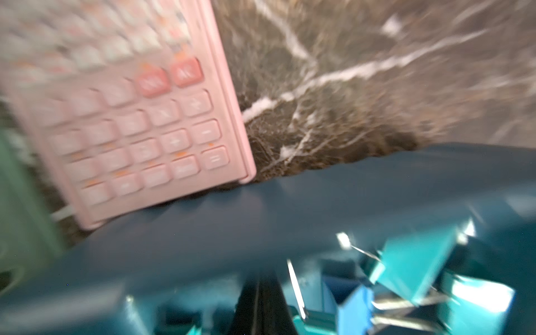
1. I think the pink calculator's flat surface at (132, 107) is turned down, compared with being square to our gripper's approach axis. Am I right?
no
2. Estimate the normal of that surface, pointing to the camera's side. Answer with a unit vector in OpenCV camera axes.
[0.13, 0.28, -0.95]
